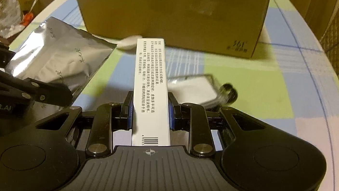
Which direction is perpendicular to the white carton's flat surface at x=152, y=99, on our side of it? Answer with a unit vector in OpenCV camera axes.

(0.08, -0.47, -0.88)

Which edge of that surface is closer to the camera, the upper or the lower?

Lower.

